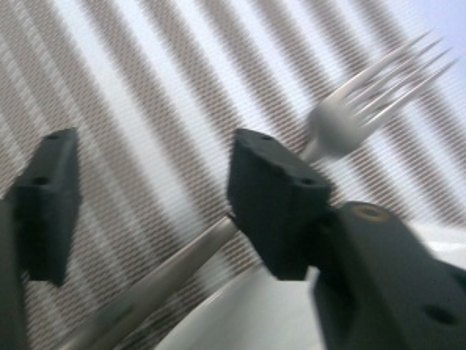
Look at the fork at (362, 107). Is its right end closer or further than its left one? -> Further.
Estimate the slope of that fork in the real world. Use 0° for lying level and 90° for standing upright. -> 1 degree.
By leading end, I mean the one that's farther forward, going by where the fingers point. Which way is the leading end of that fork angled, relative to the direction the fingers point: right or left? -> Right.
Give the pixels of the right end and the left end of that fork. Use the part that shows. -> (436, 39) and (304, 160)
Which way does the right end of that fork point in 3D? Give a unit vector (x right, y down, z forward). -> x=0.67, y=-0.60, z=0.44
